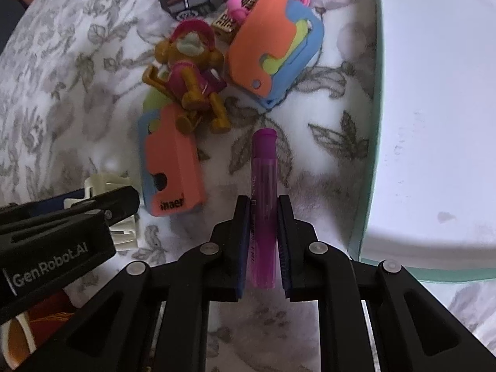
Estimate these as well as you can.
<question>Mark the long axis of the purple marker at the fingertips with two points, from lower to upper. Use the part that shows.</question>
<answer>(263, 288) and (265, 128)</answer>
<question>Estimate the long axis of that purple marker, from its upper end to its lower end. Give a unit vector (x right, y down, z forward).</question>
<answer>(-0.02, 1.00, -0.04)</answer>
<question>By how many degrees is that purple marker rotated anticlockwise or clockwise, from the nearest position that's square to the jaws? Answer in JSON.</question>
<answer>{"direction": "clockwise", "degrees": 1}</answer>
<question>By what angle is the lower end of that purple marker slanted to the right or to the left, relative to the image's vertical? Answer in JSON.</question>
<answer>{"direction": "left", "degrees": 1}</answer>
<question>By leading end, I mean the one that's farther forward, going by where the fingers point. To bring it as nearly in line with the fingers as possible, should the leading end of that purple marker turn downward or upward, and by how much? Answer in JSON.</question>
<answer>{"turn": "down", "degrees": 62}</answer>
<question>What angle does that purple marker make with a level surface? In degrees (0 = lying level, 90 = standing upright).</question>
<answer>2°</answer>
